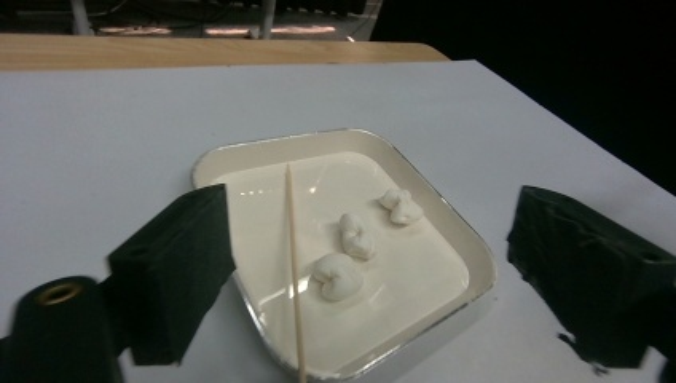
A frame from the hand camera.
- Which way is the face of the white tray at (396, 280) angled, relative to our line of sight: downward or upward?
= up
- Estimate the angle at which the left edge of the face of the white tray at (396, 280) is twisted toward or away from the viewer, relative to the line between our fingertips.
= 16 degrees toward
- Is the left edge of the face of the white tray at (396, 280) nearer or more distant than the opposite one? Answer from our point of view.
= nearer
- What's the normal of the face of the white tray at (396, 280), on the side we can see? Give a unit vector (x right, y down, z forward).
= (0.27, -0.68, -0.68)
